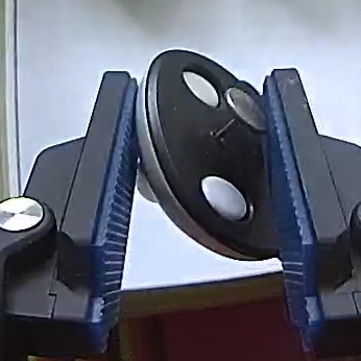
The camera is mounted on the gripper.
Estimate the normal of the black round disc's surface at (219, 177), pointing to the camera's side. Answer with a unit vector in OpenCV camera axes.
(0.58, -0.25, -0.78)
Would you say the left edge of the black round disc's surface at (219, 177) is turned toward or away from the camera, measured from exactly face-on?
Toward the camera
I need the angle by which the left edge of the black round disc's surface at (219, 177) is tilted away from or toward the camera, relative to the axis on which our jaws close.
36° toward the camera
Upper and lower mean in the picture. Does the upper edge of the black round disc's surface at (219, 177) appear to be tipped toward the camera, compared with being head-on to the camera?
No
